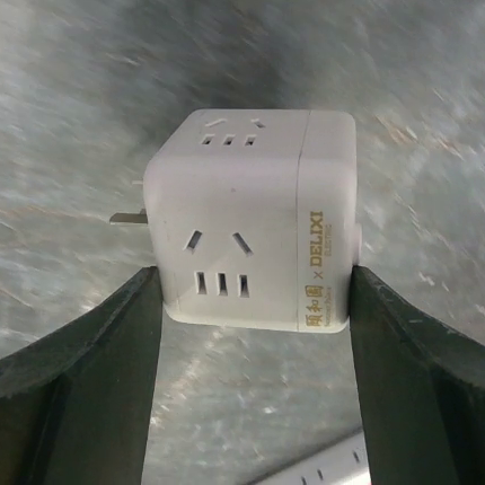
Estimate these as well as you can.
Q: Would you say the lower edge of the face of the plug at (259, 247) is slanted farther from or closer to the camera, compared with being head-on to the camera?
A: Farther from the camera
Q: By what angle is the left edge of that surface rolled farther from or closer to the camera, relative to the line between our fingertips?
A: Farther from the camera by 8°
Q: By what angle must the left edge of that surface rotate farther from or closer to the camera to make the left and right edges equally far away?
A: Turn it closer to the camera by 9°
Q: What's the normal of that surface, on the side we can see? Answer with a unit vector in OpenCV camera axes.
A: (-0.17, 0.44, -0.88)
